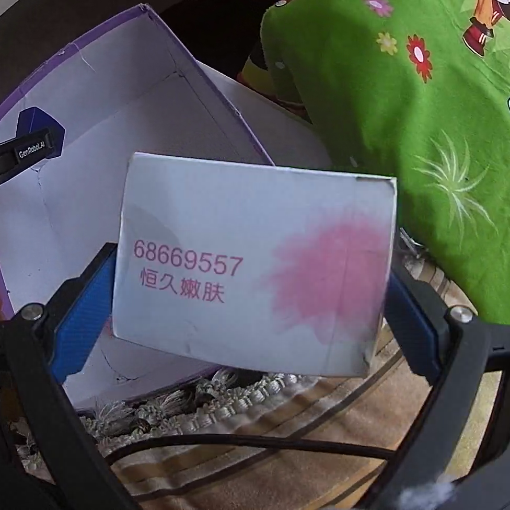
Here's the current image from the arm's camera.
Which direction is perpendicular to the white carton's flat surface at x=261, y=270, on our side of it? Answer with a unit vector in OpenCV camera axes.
x=-0.10, y=0.07, z=-0.99

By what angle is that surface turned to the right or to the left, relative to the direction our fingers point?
to the left by 8 degrees

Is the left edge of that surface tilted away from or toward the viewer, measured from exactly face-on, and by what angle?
away from the viewer by 5 degrees

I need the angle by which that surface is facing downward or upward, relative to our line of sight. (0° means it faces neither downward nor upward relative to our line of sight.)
downward by 7 degrees

